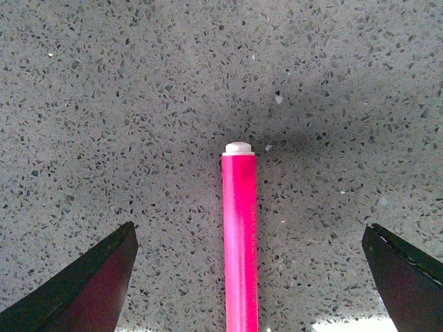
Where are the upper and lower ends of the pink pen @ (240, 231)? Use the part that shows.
(238, 142) and (242, 331)
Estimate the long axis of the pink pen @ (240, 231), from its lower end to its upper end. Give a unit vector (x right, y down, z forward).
[-0.03, -1.00, -0.05]
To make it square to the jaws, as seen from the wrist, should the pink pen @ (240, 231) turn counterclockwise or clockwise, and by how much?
Turn it 3 deg CW
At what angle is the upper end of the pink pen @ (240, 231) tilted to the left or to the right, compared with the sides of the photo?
1 deg left
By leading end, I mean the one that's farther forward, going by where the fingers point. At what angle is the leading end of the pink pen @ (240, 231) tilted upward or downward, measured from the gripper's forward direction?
63 deg up
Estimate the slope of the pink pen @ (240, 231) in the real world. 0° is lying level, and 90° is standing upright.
2 deg
